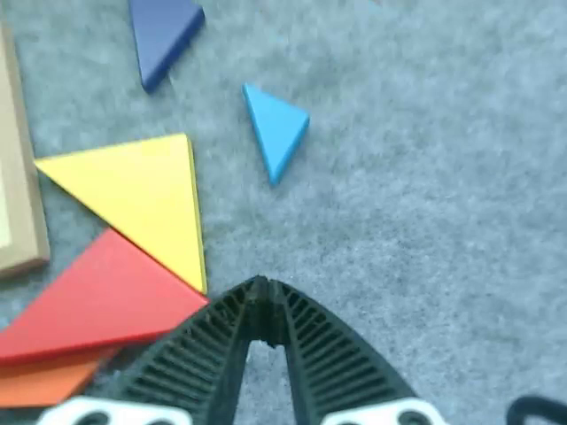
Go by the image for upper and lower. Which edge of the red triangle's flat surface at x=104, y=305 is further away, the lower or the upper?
Upper
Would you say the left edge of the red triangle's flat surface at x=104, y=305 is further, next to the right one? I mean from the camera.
Yes
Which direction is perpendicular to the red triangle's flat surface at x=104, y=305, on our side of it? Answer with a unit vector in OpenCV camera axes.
(-0.09, -0.43, -0.90)
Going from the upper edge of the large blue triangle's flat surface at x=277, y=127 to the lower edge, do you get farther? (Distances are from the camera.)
No
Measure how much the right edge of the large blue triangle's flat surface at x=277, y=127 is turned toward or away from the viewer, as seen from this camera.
Toward by 5°
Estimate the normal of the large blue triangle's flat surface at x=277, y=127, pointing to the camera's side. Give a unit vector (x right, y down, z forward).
(-0.06, -0.23, -0.97)
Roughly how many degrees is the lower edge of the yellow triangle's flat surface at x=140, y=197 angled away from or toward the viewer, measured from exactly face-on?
Toward by 18°
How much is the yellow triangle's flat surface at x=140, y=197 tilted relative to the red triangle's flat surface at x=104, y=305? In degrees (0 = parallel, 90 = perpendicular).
11°
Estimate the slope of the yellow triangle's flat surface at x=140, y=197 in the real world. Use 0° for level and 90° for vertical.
1°
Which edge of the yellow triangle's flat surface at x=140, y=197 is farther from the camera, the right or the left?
Left
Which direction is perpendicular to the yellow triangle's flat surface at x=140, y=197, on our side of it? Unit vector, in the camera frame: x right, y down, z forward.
(-0.08, -0.25, -0.96)
